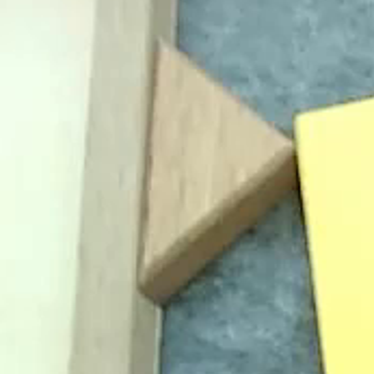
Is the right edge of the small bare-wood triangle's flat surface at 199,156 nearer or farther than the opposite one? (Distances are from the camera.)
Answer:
Nearer
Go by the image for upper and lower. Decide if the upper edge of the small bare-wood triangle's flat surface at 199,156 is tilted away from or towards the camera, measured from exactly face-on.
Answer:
Away
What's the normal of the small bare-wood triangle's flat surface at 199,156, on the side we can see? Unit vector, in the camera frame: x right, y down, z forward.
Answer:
(-0.40, -0.51, -0.76)
